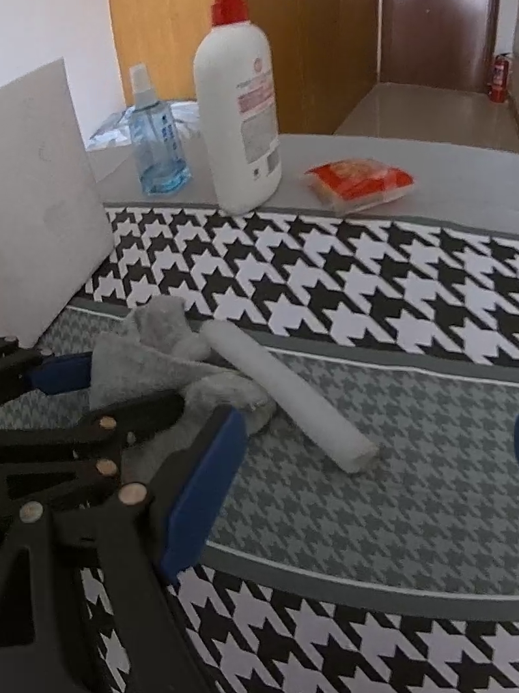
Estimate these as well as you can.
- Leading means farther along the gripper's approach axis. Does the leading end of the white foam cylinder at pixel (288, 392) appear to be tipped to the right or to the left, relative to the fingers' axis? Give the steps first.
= Ends: left (209, 316); right (371, 462)
Axis, right to left (right, down, forward): x=-0.60, y=-0.54, z=0.59
Fingers: x=0.28, y=-0.36, z=0.89
Result: Left.
